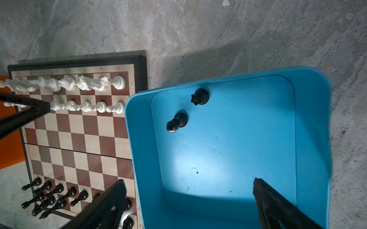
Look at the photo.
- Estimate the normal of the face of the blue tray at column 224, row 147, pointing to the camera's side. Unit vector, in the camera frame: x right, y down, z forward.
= (-0.29, 0.16, -0.94)
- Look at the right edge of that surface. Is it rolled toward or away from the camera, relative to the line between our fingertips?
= Toward.
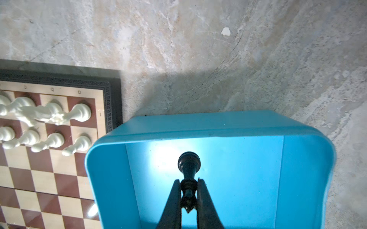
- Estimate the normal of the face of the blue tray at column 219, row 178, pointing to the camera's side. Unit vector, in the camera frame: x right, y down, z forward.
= (-0.11, 0.25, -0.96)
